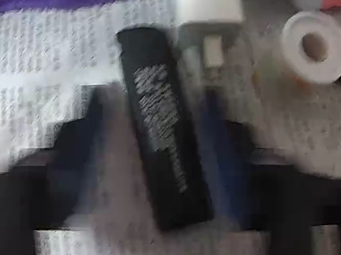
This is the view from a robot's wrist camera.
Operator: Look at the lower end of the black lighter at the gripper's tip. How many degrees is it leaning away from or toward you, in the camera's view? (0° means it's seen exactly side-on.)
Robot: toward by 15 deg
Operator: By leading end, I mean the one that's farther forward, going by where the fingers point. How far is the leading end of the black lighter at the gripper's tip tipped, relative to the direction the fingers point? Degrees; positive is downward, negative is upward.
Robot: -40
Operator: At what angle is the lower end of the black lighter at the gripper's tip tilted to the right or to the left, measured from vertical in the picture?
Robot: right by 12 deg
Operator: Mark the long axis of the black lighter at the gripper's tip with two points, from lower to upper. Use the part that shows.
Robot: (184, 228) and (141, 25)
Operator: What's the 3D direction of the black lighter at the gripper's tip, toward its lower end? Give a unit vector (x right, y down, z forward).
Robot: x=0.21, y=0.95, z=-0.23
